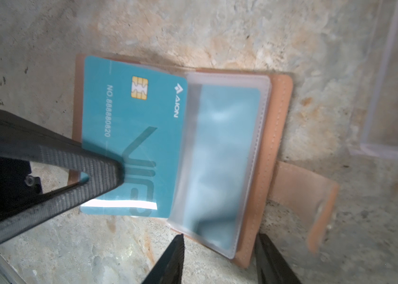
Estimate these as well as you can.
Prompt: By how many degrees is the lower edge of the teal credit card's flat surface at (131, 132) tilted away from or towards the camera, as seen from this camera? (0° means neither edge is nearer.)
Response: Away from the camera by 8°.

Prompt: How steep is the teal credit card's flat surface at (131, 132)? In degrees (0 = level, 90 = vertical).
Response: 27°.

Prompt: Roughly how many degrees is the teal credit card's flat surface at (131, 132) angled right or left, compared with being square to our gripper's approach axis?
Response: Right by 6°.

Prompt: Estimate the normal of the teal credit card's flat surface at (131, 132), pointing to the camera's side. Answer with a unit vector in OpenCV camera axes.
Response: [-0.03, 0.17, -0.98]

